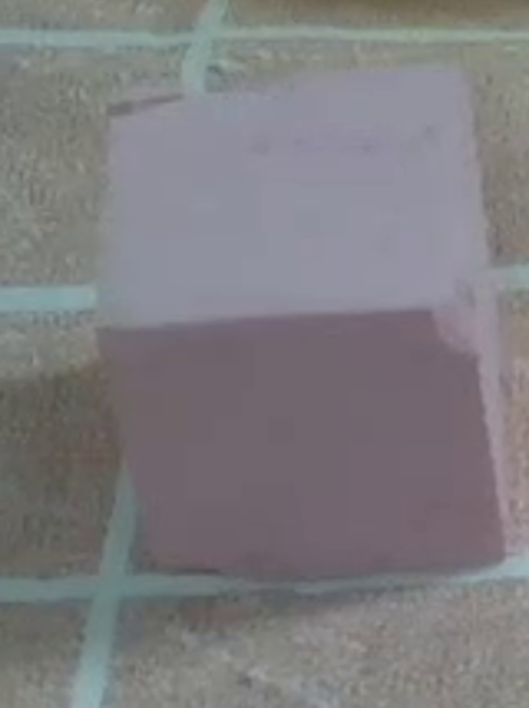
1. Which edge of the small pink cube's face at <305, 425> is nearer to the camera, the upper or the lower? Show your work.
Normal (right, down, forward): x=-0.08, y=0.68, z=-0.73
Result: upper
